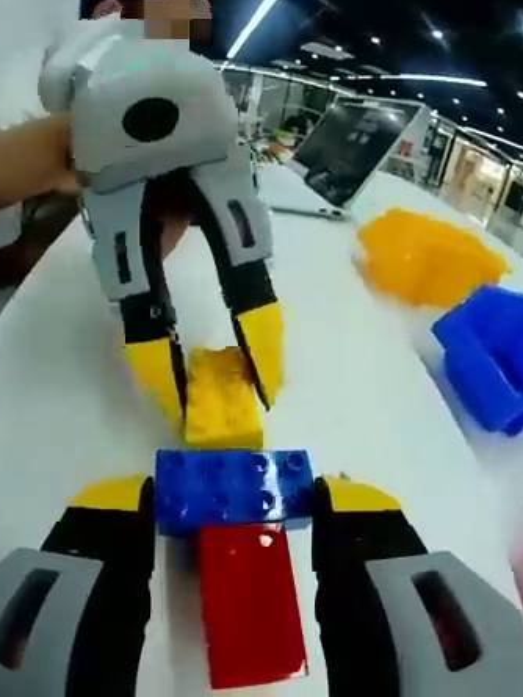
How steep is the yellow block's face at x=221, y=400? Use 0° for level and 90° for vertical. 12 degrees
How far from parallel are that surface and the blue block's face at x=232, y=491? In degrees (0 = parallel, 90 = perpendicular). 8 degrees
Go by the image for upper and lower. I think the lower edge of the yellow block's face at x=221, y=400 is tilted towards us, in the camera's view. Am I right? yep
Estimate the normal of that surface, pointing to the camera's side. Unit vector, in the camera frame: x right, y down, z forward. (0.00, -0.70, -0.71)
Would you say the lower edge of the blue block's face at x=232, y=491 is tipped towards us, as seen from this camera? yep
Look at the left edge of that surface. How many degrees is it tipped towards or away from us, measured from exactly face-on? 4 degrees towards us
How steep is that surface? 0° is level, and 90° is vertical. 5 degrees
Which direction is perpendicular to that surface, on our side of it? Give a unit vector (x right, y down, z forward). (0.13, -0.69, -0.71)
